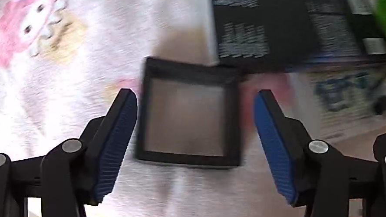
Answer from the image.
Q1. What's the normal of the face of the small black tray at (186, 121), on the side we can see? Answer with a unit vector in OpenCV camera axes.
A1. (0.17, -0.27, -0.95)

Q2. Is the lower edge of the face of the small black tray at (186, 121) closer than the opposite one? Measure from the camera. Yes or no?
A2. Yes

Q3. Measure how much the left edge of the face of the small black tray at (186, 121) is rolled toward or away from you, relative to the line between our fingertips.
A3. 9° toward me

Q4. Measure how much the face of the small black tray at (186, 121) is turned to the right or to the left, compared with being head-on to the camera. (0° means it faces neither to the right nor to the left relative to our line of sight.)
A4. 9° to the right

